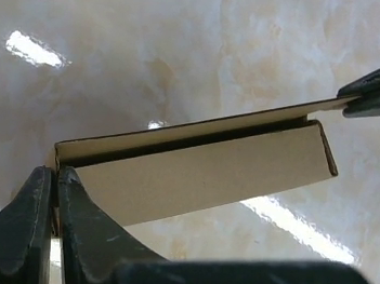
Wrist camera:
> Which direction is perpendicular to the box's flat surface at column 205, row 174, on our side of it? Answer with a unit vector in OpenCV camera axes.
(0.55, 0.00, -0.84)
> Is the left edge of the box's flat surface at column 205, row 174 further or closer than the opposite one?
closer
